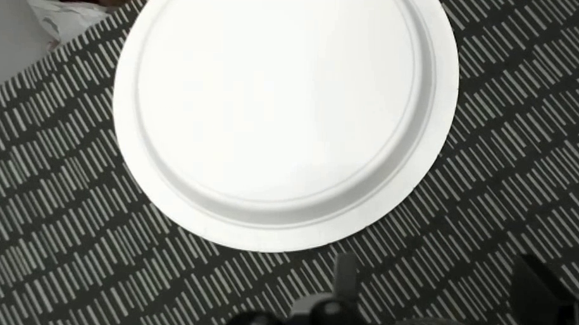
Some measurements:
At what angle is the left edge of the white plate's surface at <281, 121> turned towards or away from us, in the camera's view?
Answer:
away from us by 15 degrees
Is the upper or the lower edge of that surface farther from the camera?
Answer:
the upper edge
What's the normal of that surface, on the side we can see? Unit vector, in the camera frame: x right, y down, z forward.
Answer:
[-0.23, -0.30, -0.92]
